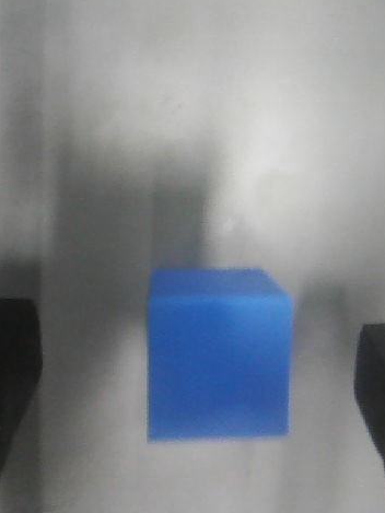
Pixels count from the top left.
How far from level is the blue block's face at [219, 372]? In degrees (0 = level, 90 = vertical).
4 degrees
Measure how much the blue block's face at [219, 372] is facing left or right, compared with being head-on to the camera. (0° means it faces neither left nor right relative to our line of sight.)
right by 6 degrees
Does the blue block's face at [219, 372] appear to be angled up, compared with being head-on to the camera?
no
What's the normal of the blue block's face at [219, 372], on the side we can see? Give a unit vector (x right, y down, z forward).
(0.06, 0.13, -0.99)
